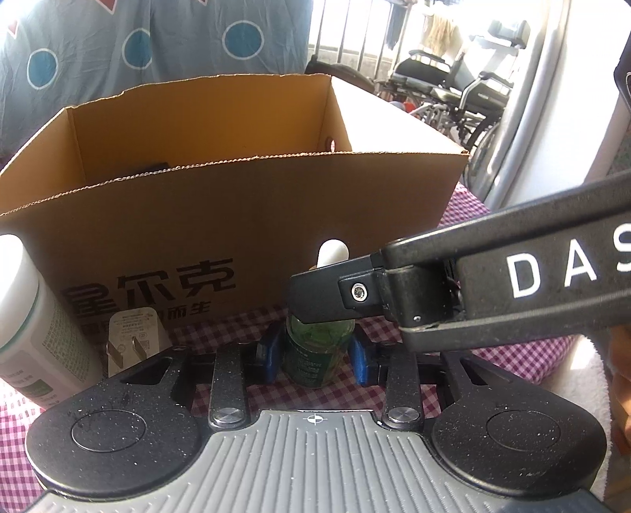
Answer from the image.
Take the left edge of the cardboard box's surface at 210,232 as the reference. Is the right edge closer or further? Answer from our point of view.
further
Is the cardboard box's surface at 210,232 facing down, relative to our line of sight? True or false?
true
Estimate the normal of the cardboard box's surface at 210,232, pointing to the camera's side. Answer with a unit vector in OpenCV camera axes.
[0.38, 0.69, -0.61]
